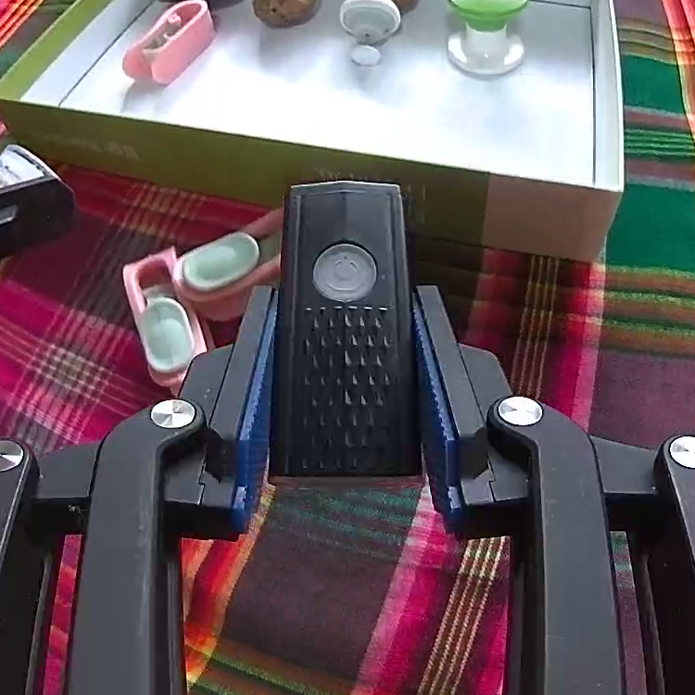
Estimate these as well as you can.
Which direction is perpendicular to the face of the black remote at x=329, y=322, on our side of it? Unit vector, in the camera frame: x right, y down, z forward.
(-0.04, -0.29, -0.96)

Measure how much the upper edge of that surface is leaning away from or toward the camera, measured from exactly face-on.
19 degrees away from the camera

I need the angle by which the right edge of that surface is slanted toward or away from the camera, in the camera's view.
4 degrees toward the camera

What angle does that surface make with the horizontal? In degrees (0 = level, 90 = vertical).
9 degrees

